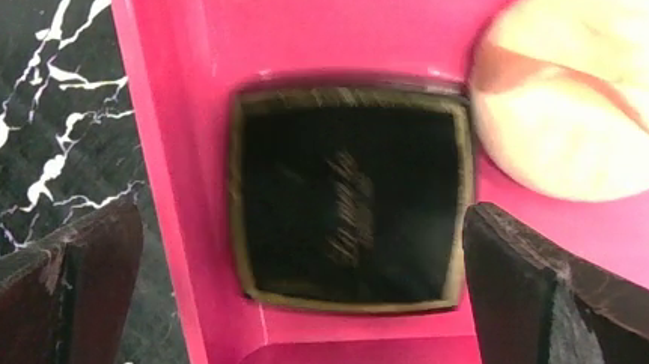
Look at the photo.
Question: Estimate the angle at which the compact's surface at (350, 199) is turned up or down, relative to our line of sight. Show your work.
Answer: Normal (right, down, forward): (-0.10, 0.28, -0.95)
Result: Down by 18°.

